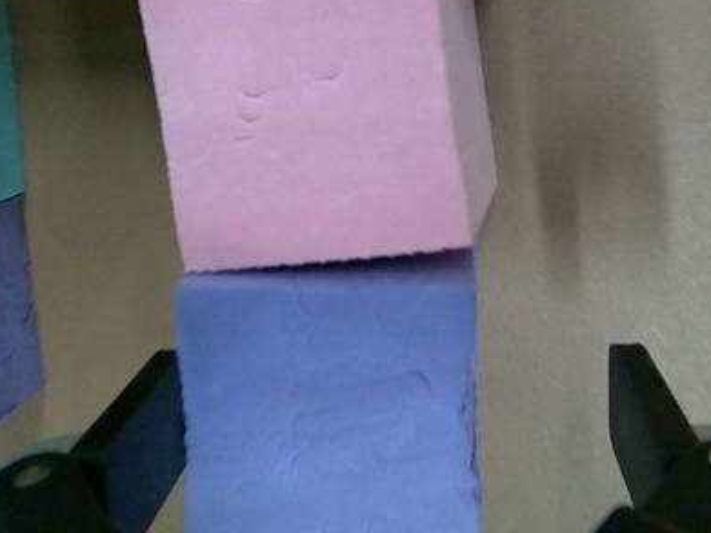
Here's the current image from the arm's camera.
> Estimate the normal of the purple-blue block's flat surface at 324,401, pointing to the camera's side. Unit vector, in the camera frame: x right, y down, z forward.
(-0.24, 0.29, -0.93)
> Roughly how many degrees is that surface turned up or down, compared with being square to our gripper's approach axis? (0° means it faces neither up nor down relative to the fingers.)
up by 3°
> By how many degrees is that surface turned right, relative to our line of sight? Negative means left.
-17
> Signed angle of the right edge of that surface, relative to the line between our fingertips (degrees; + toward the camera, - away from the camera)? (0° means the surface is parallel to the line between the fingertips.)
7
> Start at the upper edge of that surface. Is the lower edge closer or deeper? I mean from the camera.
deeper
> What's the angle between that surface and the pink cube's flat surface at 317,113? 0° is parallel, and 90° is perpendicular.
1°
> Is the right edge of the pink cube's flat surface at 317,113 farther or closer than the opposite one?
closer
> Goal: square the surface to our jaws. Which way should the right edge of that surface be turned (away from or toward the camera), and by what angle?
turn it away from the camera by 8°
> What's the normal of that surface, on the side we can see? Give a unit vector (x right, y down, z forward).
(-0.25, 0.29, -0.92)
